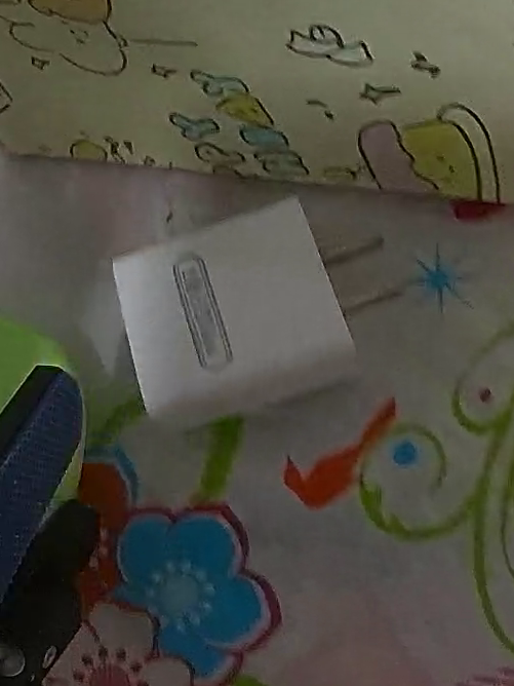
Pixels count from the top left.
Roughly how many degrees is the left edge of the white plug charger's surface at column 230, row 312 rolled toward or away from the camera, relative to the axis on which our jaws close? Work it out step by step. Normal (right, down, forward): x=-0.16, y=-0.26, z=-0.95
Line between the fingertips: x=1.00, y=0.01, z=-0.07
Result: away from the camera by 5 deg
